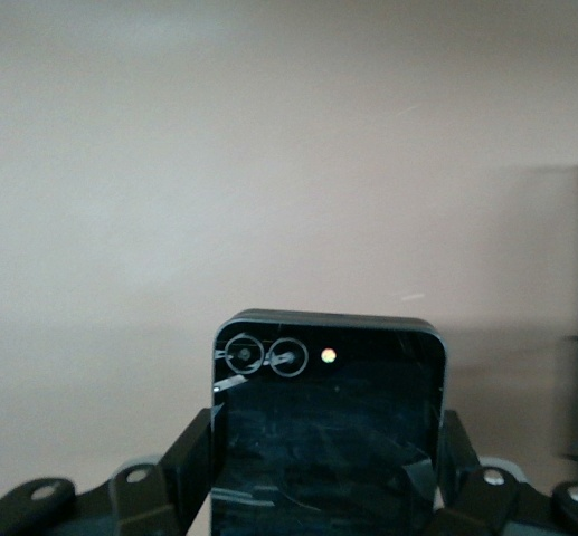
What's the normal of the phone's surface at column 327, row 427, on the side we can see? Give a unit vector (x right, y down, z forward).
(-0.16, 0.08, -0.98)
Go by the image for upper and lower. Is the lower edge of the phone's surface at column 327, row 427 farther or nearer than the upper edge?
farther
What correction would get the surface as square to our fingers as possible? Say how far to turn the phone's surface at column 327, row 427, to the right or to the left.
turn it 1° right
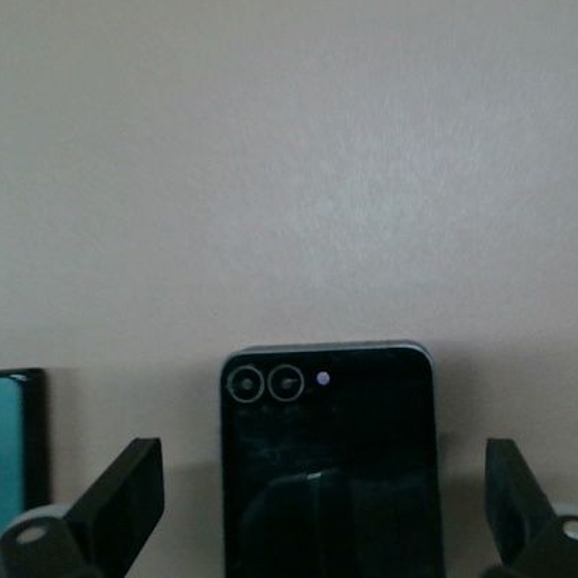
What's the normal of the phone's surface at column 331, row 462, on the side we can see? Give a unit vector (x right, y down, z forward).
(-0.10, -0.02, -0.99)
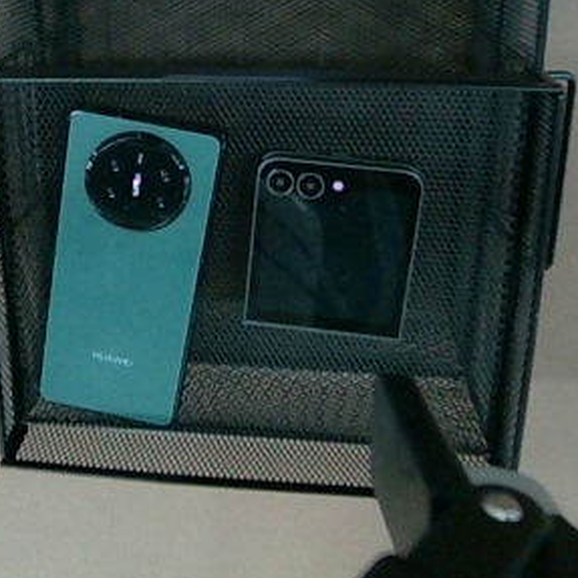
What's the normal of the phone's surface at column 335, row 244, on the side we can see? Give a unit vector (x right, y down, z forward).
(-0.07, 0.49, -0.87)
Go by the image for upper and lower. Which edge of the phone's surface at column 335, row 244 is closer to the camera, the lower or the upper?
upper
